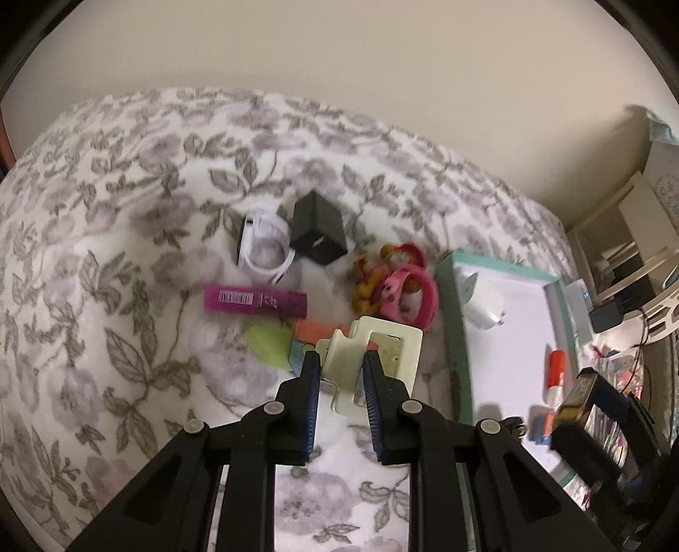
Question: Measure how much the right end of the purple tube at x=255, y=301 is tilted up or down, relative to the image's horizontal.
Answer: Down by 5 degrees

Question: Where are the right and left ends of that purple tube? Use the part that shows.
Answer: x=307, y=305 and x=204, y=296

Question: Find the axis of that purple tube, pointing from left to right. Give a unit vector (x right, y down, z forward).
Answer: x=0.97, y=0.10, z=0.23

